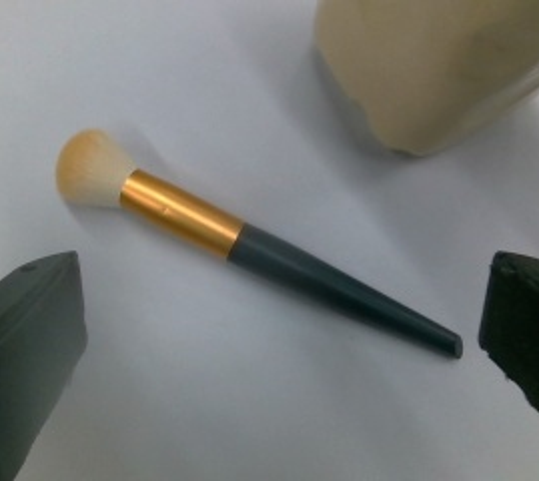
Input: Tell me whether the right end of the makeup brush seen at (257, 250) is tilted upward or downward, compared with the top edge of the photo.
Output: Down.
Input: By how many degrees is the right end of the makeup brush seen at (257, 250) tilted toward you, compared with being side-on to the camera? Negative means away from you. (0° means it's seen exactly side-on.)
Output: -4
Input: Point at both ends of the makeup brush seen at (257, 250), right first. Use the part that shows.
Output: (462, 351) and (61, 153)
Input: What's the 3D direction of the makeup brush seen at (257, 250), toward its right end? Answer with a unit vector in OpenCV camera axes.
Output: (0.89, 0.44, 0.07)
